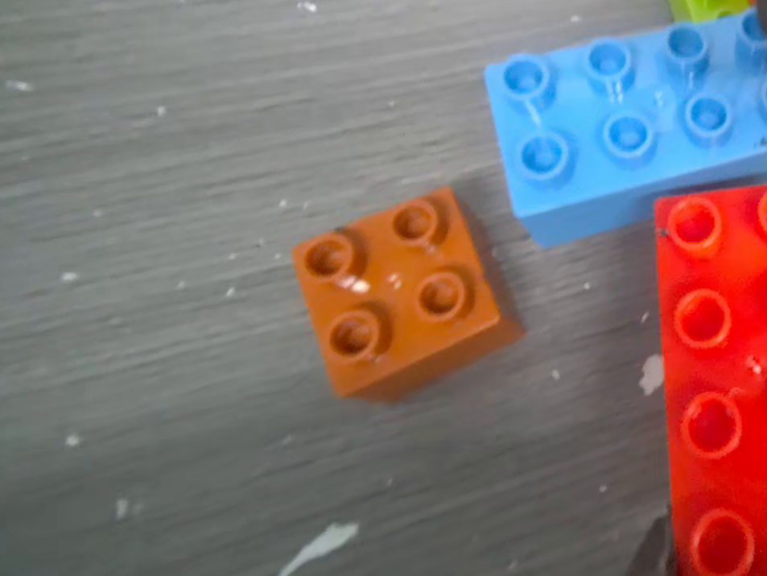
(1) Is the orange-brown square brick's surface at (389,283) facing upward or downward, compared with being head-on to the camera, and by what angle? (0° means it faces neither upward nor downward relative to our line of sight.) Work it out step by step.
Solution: Normal (right, down, forward): x=-0.40, y=-0.27, z=-0.88
Result: up by 17°
